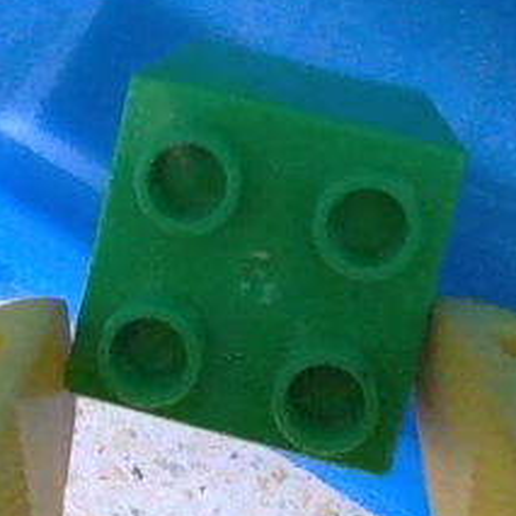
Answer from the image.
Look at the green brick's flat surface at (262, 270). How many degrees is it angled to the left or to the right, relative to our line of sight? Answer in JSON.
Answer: {"direction": "left", "degrees": 3}
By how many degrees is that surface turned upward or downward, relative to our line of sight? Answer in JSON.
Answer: {"direction": "down", "degrees": 21}
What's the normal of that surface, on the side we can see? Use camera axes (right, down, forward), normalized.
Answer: [-0.06, 0.34, -0.94]
